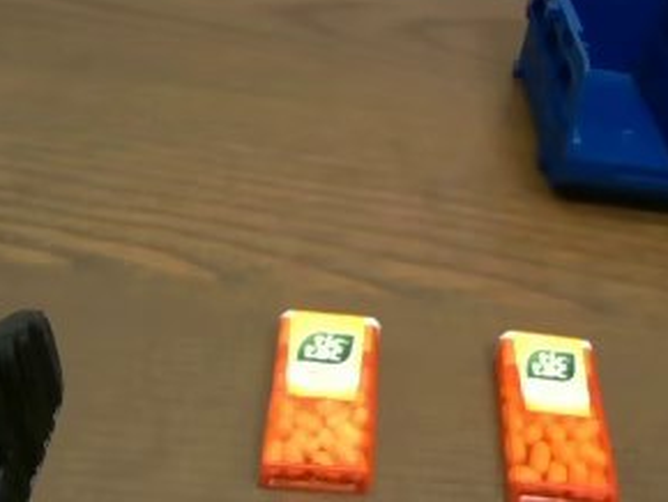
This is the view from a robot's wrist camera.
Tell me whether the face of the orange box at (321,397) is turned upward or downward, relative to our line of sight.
Up.
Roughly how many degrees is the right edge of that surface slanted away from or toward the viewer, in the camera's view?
Away by 2°.
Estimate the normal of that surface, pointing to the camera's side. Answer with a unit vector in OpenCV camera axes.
x=0.05, y=-0.66, z=-0.75
